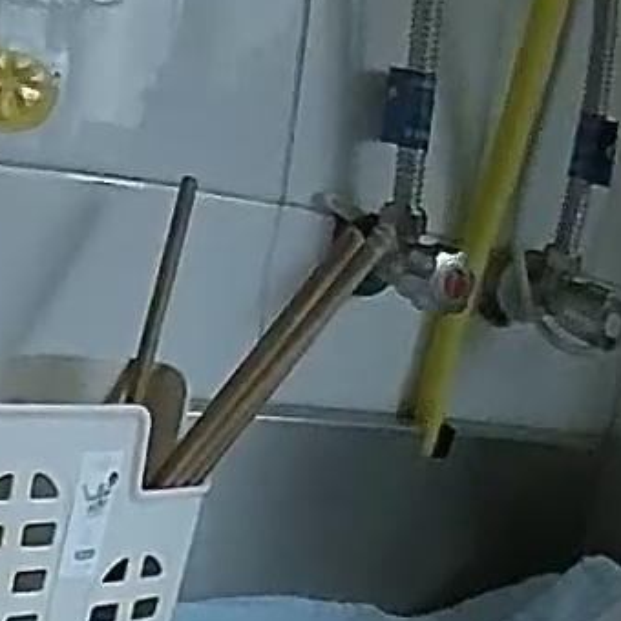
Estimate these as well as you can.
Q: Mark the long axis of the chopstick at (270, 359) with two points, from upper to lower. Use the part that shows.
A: (373, 227) and (165, 492)
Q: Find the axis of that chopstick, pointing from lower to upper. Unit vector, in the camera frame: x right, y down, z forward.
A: [0.58, -0.73, -0.35]
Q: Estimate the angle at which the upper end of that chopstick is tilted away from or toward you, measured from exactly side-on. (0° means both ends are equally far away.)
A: 24° toward
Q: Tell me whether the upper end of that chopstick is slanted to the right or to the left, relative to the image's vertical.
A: right
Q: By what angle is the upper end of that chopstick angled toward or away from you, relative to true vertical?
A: 16° toward
